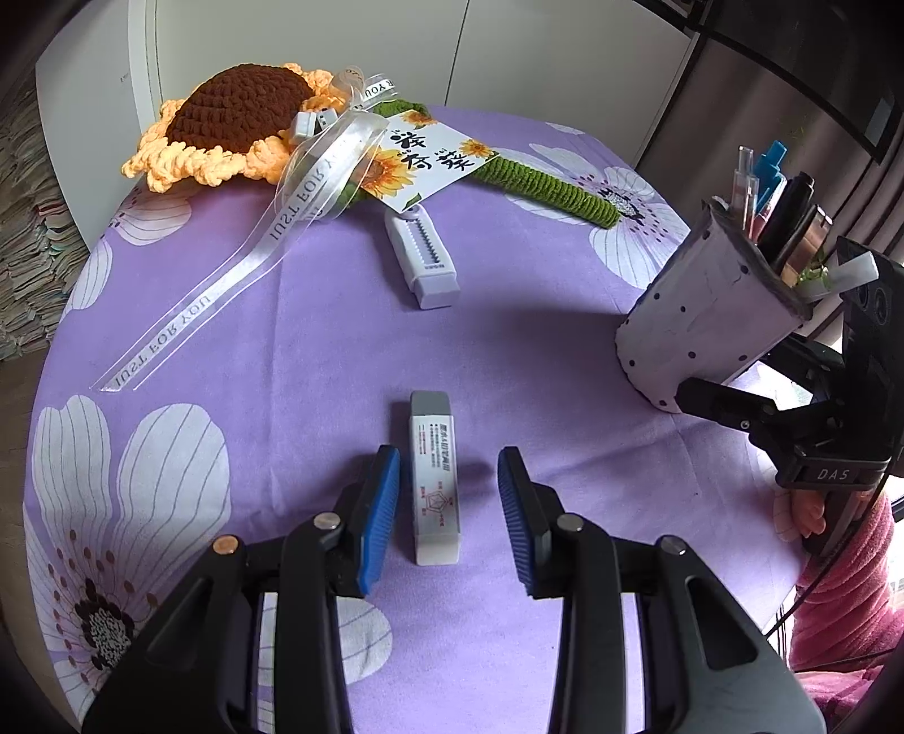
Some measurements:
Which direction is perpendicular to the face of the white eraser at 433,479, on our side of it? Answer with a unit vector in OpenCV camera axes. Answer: x=0.15, y=-0.46, z=-0.88
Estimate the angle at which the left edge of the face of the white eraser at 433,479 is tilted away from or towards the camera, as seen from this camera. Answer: 6° towards
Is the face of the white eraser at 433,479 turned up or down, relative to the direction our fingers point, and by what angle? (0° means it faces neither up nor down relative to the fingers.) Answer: 43° up
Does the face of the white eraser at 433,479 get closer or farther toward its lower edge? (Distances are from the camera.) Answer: closer
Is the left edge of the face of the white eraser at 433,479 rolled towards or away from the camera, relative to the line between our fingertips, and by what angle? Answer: 8° towards
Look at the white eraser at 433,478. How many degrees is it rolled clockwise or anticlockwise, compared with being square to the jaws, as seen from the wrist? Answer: 5° anticlockwise
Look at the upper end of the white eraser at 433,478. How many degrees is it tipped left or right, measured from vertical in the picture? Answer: 3° left
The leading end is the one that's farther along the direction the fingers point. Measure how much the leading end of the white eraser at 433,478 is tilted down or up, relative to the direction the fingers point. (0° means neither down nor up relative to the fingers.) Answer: 48° up
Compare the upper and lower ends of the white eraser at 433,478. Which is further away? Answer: upper
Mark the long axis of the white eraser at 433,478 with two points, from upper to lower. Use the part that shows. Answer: 428,390 and 439,565
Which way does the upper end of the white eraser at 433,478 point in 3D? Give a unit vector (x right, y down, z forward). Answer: x=-0.07, y=-0.89, z=0.45
